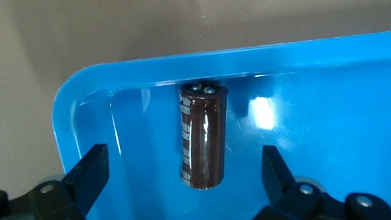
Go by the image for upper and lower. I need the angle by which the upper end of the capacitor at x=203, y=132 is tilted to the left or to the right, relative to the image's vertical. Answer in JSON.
{"direction": "left", "degrees": 2}
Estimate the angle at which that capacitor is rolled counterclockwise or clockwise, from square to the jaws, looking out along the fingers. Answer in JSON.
{"direction": "CCW", "degrees": 1}
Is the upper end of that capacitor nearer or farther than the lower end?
Nearer
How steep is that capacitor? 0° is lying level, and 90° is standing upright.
1 degree
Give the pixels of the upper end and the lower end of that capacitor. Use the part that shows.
x=201, y=81 and x=205, y=189
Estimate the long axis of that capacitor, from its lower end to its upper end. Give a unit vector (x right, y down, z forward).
(-0.04, -0.91, -0.41)
